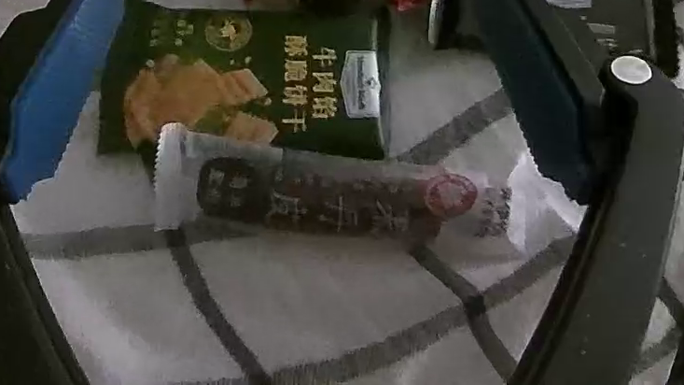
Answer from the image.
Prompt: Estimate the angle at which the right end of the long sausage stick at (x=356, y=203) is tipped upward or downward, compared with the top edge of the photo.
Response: down by 7°

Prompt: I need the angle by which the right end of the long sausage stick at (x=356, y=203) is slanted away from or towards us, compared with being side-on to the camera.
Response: away by 8°

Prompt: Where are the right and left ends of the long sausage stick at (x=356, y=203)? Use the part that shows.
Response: (x=564, y=210) and (x=152, y=162)

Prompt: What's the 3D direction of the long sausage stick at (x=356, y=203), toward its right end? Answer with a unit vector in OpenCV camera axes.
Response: [0.98, 0.16, 0.09]

